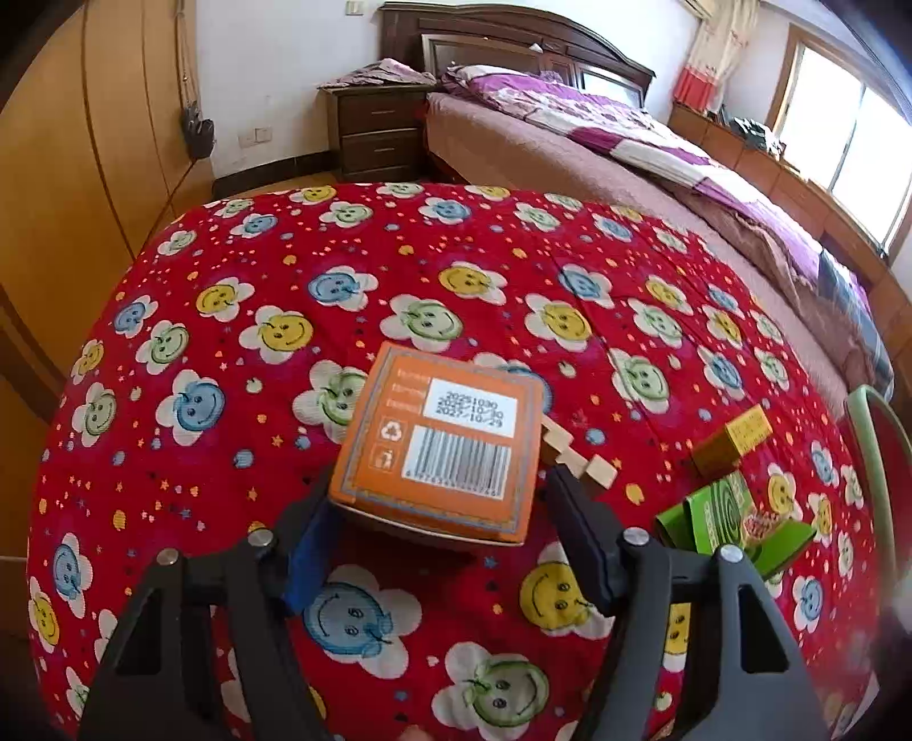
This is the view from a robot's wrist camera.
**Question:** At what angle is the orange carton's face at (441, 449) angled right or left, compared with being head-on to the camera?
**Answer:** 5° right

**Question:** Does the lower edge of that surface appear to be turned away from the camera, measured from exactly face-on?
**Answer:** no

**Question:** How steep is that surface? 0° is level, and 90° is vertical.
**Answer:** 6°

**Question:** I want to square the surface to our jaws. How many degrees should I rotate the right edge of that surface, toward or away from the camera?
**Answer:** turn it 5° toward the camera

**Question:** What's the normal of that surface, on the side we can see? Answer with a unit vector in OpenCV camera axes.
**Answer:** [0.11, -0.53, -0.84]

